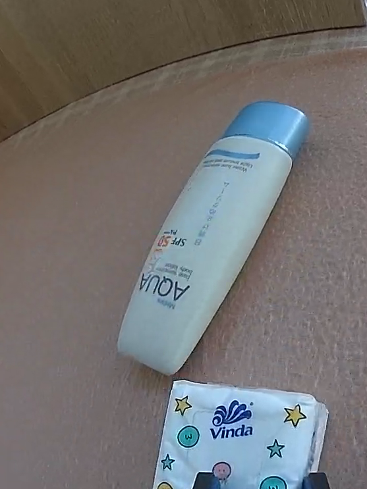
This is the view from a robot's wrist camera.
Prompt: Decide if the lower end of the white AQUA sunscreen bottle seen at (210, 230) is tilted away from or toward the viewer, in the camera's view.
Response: Toward the viewer

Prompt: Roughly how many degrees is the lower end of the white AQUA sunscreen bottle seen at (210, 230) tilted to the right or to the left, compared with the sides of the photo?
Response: To the left by 28 degrees

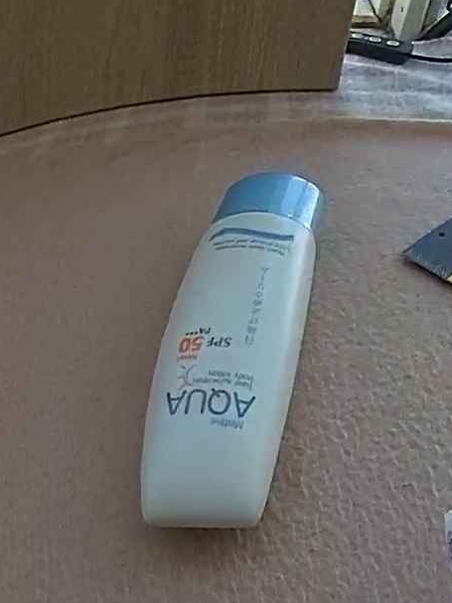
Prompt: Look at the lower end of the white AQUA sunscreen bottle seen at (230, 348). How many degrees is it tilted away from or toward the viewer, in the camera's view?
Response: Toward the viewer by 40 degrees

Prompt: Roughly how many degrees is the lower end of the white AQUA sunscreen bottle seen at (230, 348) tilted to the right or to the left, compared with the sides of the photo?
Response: To the left by 13 degrees

